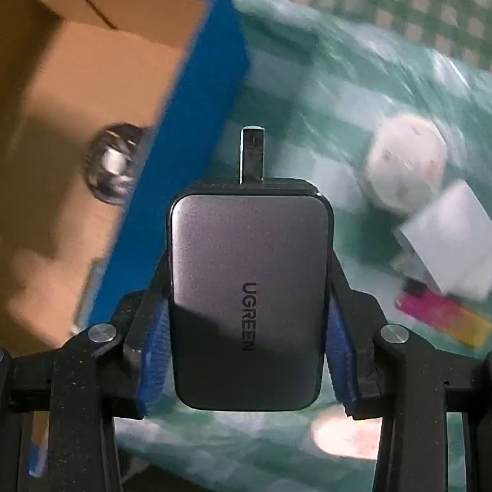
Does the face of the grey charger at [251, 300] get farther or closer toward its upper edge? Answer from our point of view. closer
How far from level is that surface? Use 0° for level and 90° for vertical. 14°
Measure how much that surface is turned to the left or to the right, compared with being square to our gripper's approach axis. 3° left
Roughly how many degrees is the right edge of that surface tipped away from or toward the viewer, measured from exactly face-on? 3° toward
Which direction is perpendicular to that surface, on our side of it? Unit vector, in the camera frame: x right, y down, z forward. x=-0.05, y=0.25, z=-0.97
